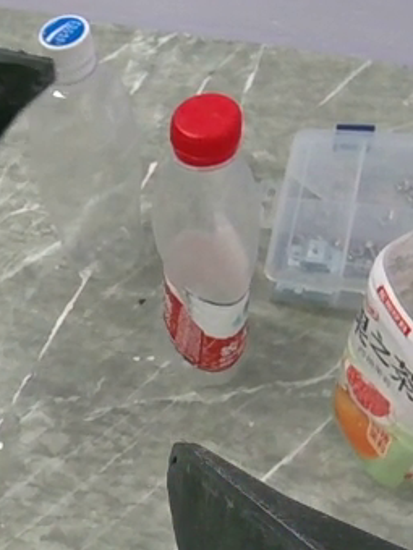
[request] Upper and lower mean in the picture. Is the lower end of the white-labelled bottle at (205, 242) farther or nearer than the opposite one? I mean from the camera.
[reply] Farther
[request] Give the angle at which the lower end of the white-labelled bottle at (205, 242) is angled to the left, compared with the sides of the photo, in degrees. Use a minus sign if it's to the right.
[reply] 0
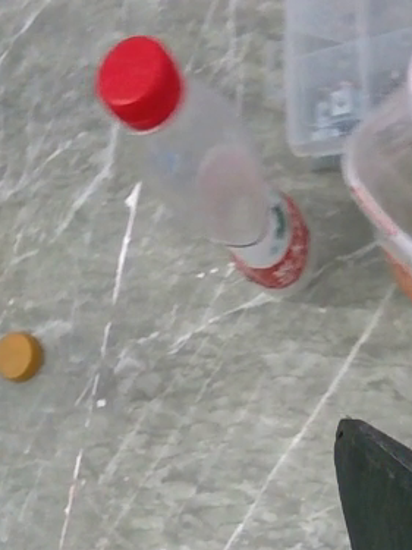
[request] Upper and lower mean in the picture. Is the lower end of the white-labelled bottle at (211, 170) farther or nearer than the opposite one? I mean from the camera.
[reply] Farther
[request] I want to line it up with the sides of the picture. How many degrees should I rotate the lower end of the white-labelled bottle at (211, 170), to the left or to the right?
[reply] Turn it to the left by 39 degrees
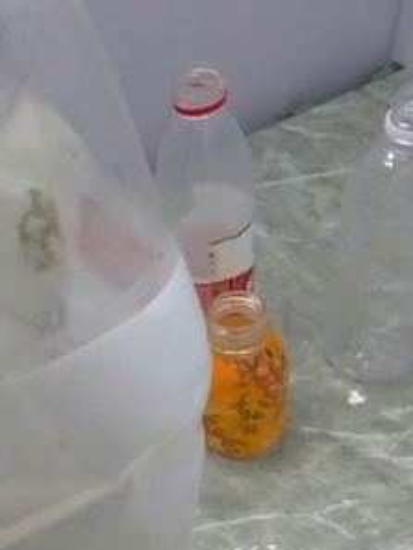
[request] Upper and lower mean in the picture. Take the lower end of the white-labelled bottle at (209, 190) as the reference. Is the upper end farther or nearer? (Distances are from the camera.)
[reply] Nearer
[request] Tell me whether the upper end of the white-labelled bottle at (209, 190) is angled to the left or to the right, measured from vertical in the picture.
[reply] To the left
